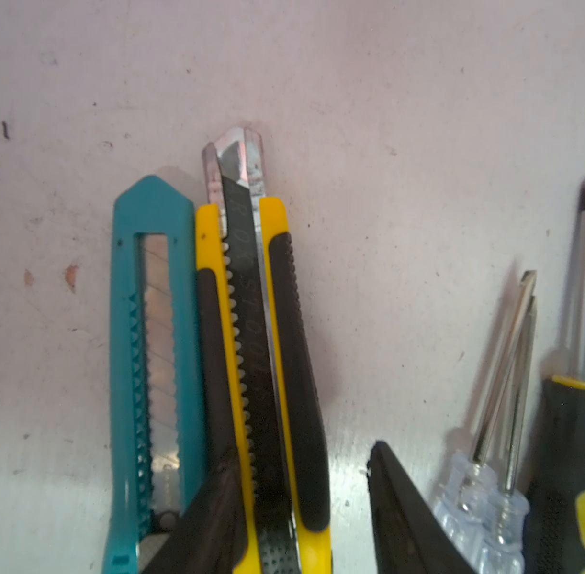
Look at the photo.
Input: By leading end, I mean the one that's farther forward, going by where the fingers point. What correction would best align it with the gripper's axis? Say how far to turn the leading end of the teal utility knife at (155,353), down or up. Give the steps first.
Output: Ends: upper (158,176); lower (152,568)
Axis, lower to upper (right, down, forward): x=0.03, y=-1.00, z=-0.04
Fingers: x=0.02, y=-0.46, z=0.89
Result: Turn it 65° down.
